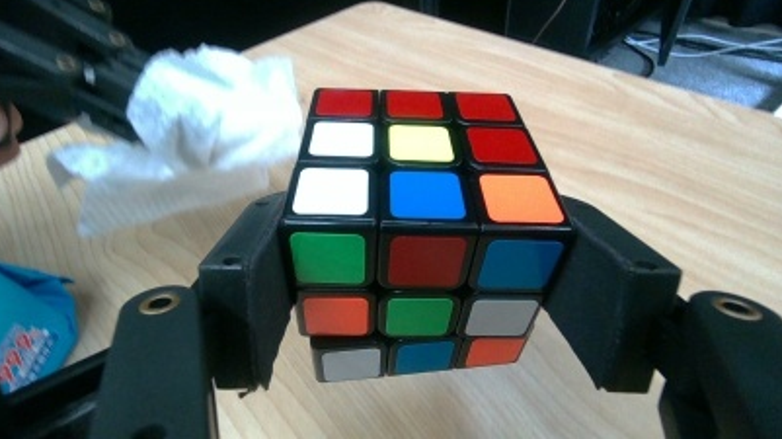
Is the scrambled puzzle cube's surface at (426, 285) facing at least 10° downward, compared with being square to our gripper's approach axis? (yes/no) Yes.
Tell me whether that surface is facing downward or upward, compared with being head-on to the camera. Down.
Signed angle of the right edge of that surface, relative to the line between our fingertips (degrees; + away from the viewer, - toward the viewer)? 1
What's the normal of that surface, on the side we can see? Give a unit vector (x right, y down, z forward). [0.04, 0.67, -0.75]
